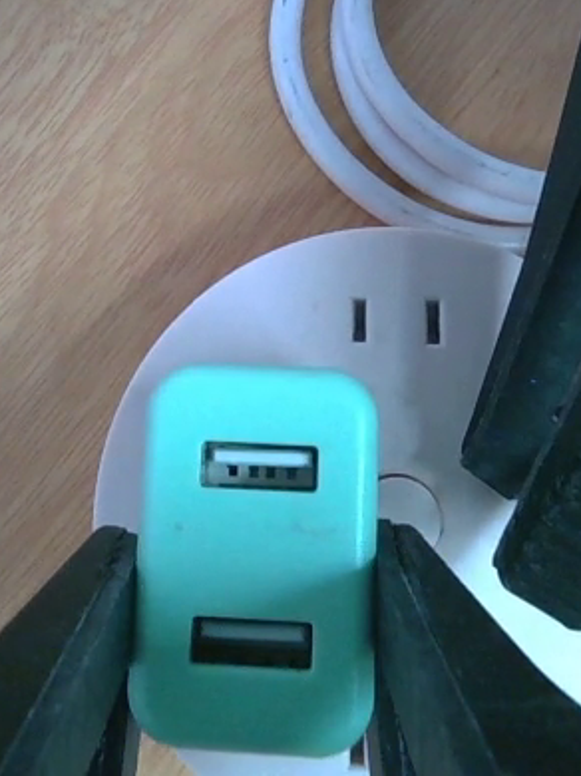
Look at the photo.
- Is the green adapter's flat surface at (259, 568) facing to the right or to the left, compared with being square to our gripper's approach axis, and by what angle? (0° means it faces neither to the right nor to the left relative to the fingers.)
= To the left by 1°
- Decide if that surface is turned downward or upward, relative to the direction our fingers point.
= Upward
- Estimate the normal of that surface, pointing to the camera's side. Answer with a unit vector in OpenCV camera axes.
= x=0.02, y=-0.07, z=-1.00
